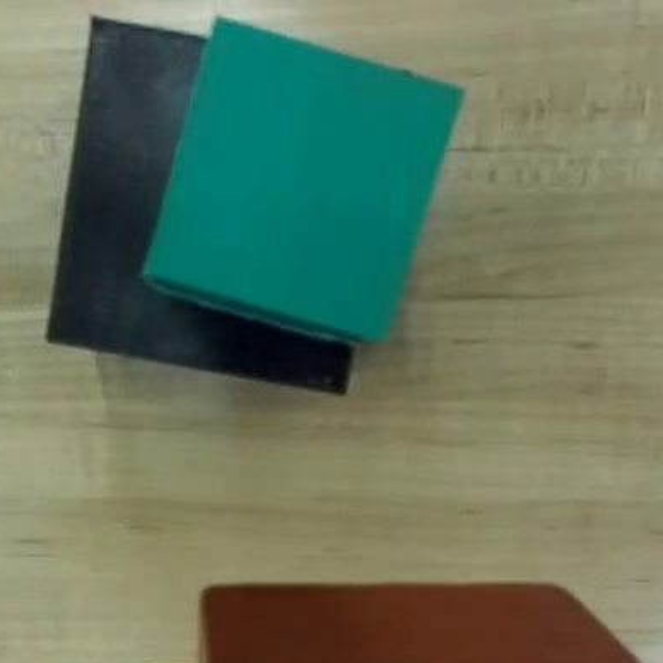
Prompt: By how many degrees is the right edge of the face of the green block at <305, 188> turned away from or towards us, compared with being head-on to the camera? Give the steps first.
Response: Normal (right, down, forward): [0.08, -0.03, -1.00]
Result: Away from us by 3°.

